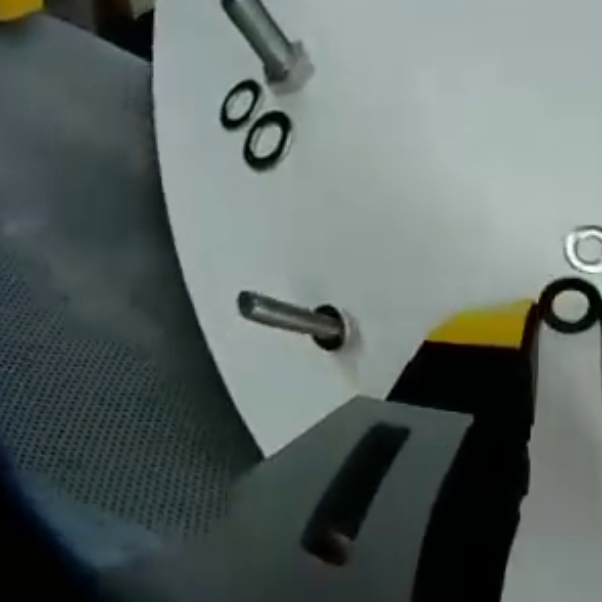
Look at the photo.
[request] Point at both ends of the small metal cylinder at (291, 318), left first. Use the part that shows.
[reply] (237, 300) and (345, 332)
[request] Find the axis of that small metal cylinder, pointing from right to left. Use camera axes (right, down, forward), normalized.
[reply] (-0.57, -0.17, -0.80)
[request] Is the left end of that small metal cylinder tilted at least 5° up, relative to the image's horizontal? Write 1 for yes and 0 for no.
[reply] 1
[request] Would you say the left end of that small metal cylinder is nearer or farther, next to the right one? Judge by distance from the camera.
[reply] nearer
